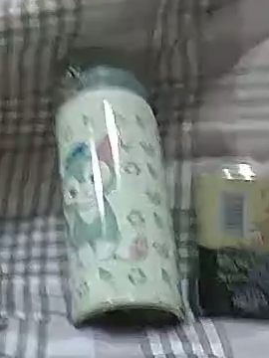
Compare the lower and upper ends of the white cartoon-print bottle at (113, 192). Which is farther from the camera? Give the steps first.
Ends: upper (98, 65); lower (125, 322)
Axis, lower to upper (right, down, forward): [-0.08, -0.84, 0.53]
Result: Upper.
